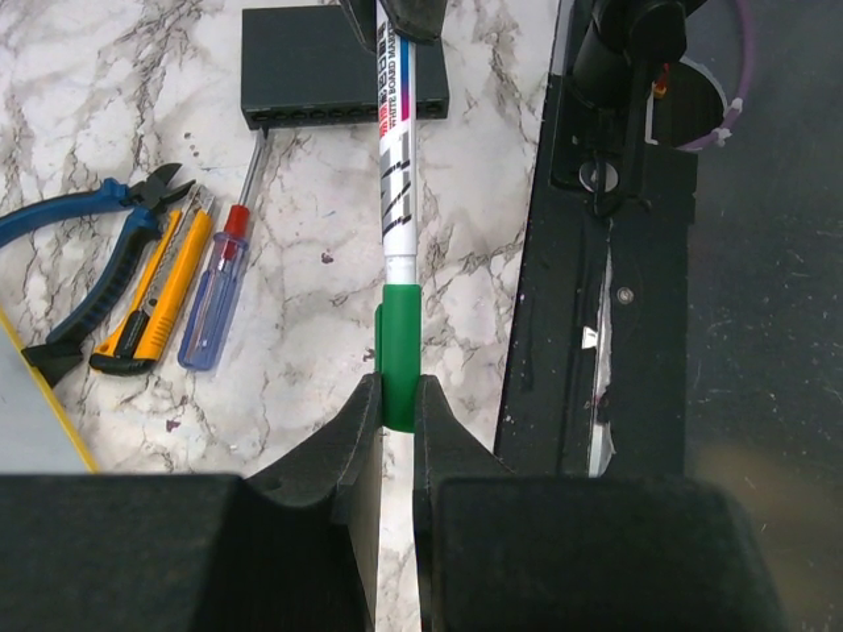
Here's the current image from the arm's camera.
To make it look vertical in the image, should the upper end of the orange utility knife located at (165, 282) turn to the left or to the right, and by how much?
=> Turn it 23 deg left.
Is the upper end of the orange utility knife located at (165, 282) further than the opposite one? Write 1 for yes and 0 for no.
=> 1
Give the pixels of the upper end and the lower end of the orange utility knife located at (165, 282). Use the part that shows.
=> (206, 188) and (124, 379)
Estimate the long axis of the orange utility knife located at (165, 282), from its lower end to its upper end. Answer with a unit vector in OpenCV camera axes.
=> x=0.21, y=-0.91, z=0.35
